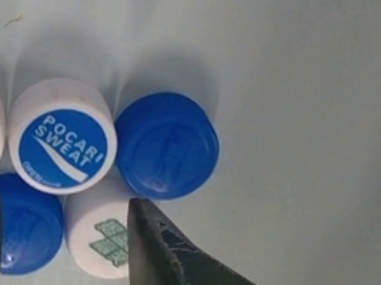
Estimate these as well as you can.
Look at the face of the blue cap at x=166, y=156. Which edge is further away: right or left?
Right.
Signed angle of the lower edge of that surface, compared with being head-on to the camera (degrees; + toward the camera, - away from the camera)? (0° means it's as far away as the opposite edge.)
-18
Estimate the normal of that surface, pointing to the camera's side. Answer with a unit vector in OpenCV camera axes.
x=0.24, y=0.29, z=-0.93
